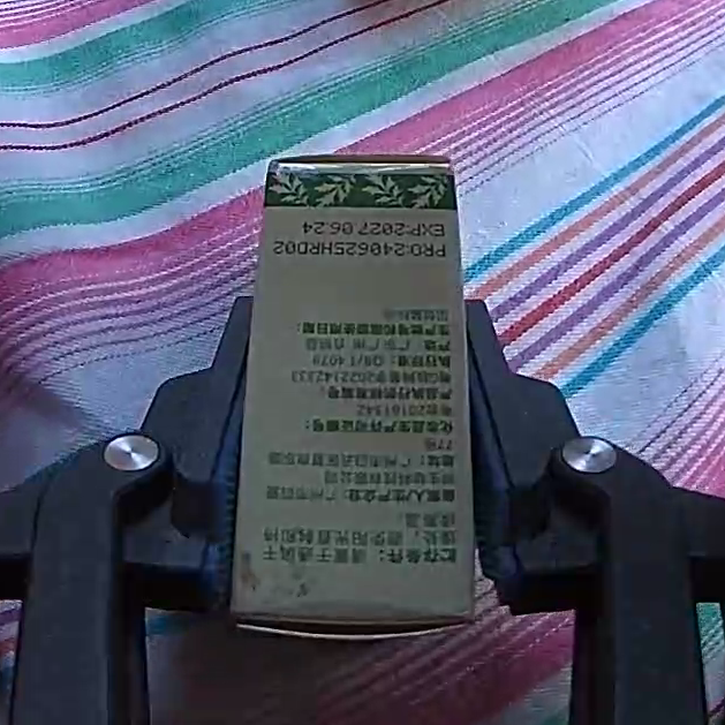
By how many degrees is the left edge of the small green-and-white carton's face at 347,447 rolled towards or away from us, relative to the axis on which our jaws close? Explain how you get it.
Normal (right, down, forward): [-0.03, -0.41, -0.91]
Line between the fingertips: [1.00, 0.00, 0.02]
Result: 3 degrees away from us
